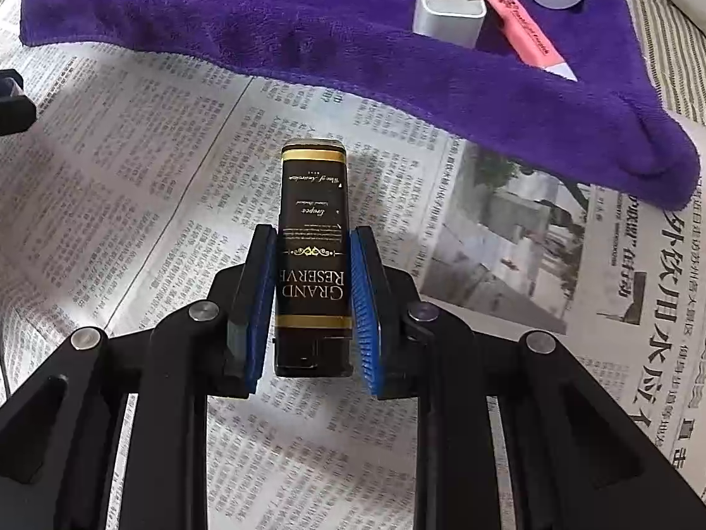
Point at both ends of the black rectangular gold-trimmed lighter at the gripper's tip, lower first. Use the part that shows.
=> [310, 377] and [315, 138]
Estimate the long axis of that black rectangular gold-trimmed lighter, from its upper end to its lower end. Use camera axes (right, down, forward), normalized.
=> x=0.02, y=0.98, z=-0.19
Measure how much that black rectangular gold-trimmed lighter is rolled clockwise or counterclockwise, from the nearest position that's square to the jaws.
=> 1° CW
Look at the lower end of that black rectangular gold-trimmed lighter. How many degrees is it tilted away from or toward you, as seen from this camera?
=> 13° toward
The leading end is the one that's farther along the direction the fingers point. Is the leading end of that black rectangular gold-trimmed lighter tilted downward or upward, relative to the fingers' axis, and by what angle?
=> 46° up
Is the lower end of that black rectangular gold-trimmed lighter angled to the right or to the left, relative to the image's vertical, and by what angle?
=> 1° left
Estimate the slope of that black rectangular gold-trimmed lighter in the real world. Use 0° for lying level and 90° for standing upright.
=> 1°
